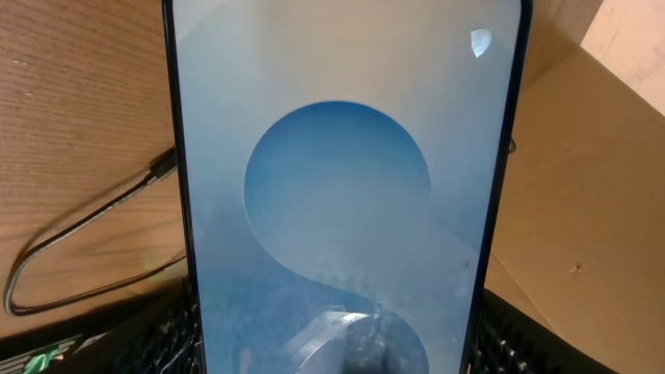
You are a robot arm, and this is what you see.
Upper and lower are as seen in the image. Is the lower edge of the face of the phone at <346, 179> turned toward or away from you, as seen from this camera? away
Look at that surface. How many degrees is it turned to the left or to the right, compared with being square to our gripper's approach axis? 1° right
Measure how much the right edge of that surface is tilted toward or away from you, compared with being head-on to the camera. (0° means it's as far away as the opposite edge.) 3° away
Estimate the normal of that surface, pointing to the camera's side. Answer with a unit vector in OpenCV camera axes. x=0.01, y=0.30, z=-0.95
